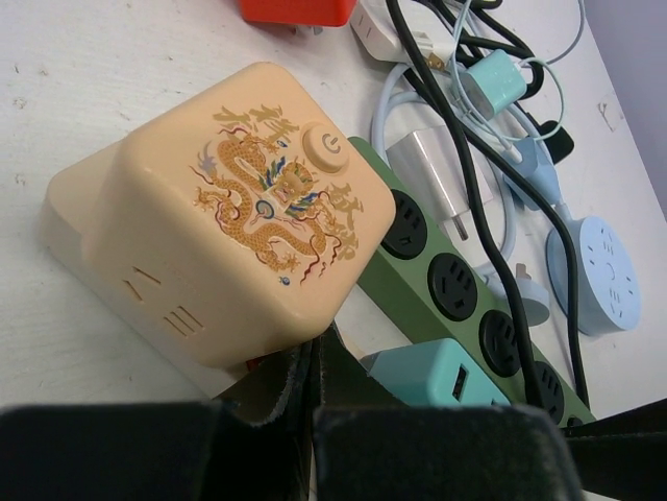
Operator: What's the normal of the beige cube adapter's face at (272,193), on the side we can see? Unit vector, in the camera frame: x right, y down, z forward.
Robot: (0.54, -0.26, -0.80)
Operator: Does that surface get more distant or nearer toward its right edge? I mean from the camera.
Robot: more distant
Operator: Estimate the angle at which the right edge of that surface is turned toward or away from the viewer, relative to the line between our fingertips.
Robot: 33° away
